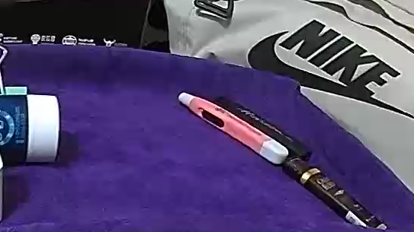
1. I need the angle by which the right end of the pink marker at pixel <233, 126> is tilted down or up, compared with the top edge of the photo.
Down by 32 degrees
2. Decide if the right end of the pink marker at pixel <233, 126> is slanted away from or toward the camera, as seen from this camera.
Toward
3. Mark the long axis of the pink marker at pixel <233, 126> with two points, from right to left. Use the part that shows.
<285, 160> and <178, 95>
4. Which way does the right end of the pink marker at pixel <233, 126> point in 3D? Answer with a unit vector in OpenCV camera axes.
(0.75, 0.45, -0.49)
